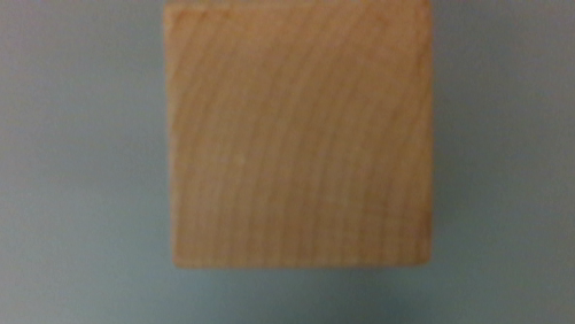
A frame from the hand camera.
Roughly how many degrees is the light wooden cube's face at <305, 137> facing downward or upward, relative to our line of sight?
7° up
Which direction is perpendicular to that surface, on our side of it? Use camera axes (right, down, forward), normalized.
[-0.01, -0.10, -1.00]
